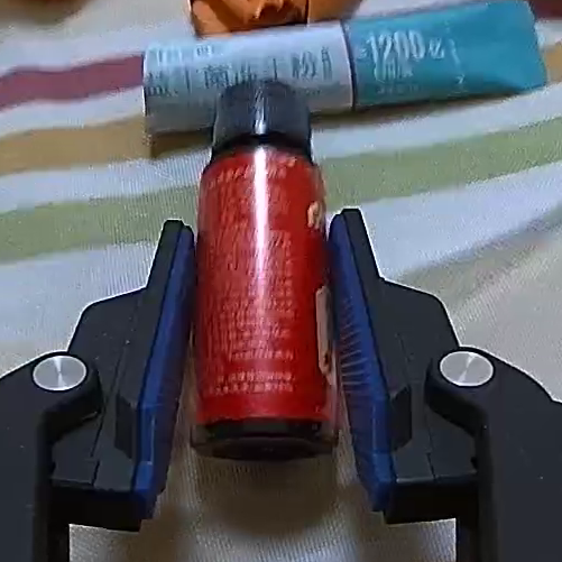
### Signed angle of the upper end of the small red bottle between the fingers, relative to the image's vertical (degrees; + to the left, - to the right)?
0

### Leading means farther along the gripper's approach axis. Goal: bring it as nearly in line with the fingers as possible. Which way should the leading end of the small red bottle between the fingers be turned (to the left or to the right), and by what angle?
turn it to the left by 1°

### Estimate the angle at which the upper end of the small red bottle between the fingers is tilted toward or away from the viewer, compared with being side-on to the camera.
away from the viewer by 28°

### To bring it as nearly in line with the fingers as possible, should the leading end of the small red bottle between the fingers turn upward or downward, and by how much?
turn it downward by 32°

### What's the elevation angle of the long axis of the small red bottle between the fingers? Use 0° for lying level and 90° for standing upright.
1°

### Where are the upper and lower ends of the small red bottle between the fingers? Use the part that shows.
column 263, row 82 and column 261, row 459

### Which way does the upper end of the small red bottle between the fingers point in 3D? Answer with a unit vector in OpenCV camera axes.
x=-0.01, y=-0.91, z=0.42

